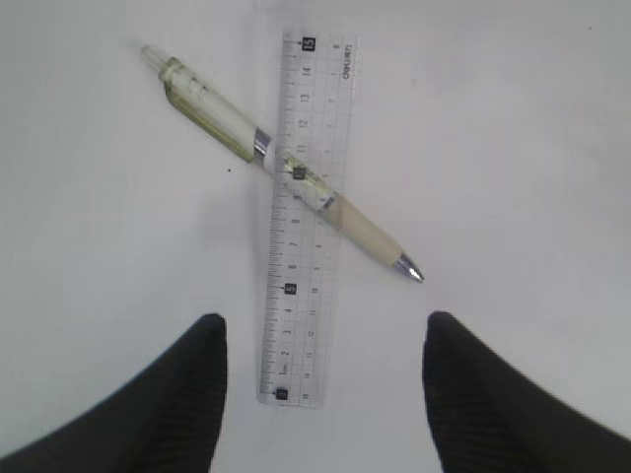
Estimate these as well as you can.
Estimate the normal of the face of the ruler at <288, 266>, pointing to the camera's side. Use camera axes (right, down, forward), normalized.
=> (0.06, 0.14, -0.99)
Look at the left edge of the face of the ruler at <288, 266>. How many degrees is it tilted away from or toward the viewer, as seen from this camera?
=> 0°
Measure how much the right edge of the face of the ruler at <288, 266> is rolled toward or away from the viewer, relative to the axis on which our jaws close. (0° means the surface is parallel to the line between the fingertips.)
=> away by 4°
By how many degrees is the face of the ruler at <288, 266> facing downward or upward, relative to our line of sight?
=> down by 12°
